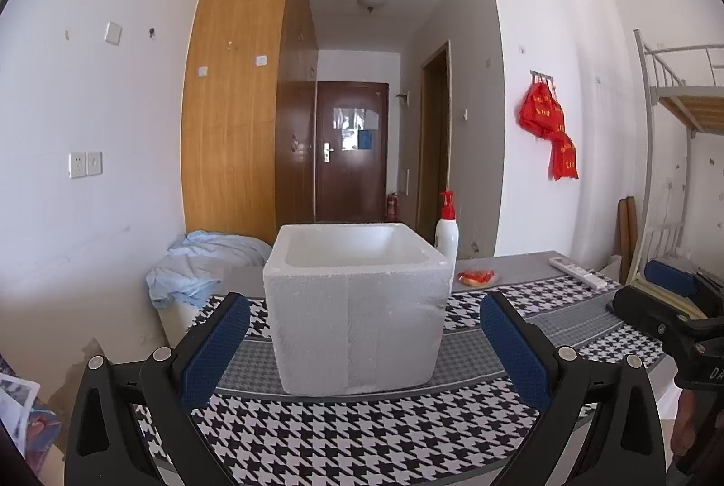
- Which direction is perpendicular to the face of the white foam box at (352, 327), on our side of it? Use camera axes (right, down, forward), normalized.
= [0.18, 0.31, -0.93]
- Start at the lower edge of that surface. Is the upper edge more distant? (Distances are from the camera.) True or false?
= False
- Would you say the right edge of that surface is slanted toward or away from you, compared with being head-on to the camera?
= Away
